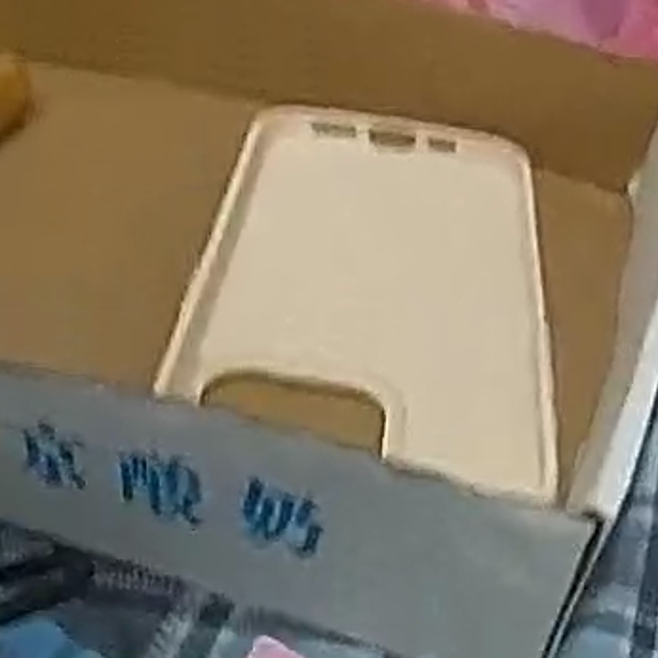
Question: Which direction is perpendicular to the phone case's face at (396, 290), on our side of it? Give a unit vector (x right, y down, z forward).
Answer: (0.08, -0.80, -0.59)

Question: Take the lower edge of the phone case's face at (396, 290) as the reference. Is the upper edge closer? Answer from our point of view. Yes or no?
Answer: no

